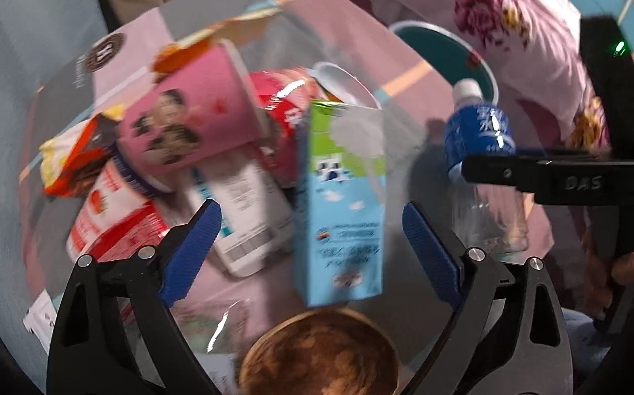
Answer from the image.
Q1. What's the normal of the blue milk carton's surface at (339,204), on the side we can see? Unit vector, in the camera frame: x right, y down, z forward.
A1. x=0.29, y=-0.02, z=-0.96

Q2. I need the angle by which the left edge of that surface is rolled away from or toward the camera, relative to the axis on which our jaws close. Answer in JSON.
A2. {"direction": "toward", "degrees": 15}

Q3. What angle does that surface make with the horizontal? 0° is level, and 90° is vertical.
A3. 18°

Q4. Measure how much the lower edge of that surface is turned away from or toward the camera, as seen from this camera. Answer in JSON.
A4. {"direction": "none", "degrees": 0}

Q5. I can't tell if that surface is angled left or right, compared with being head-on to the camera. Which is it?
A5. Right

